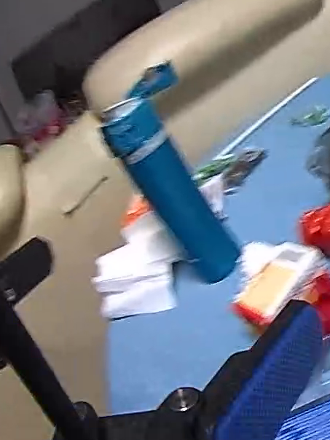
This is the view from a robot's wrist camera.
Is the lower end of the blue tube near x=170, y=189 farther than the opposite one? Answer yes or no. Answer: yes
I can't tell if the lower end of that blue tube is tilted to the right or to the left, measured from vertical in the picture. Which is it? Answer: to the right
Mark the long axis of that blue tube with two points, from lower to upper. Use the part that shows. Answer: x=229, y=274 and x=120, y=99
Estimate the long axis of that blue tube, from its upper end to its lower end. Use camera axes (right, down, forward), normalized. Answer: [0.56, 0.73, 0.39]
